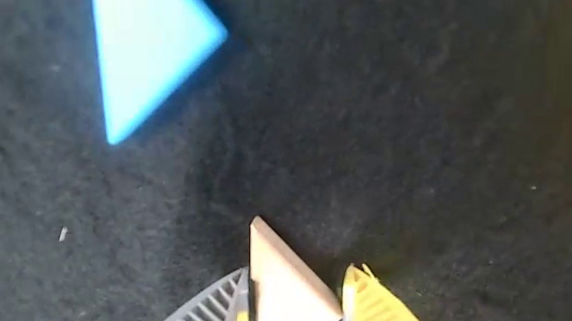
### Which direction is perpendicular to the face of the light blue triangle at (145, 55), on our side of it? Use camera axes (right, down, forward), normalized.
(0.01, 0.37, -0.93)

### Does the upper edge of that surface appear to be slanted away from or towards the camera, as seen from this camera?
Towards the camera

